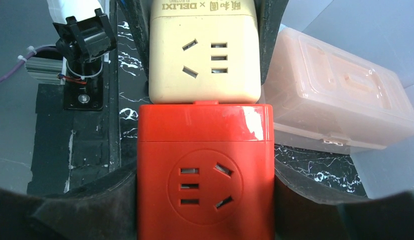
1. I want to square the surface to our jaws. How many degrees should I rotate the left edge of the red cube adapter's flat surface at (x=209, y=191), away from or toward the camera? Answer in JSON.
{"turn": "none", "degrees": 0}
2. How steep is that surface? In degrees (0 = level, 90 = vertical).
30 degrees
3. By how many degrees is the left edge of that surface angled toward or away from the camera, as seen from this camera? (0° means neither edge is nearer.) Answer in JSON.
{"direction": "none", "degrees": 0}
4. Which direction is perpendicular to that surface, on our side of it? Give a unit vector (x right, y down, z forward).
x=0.00, y=-0.13, z=-0.99
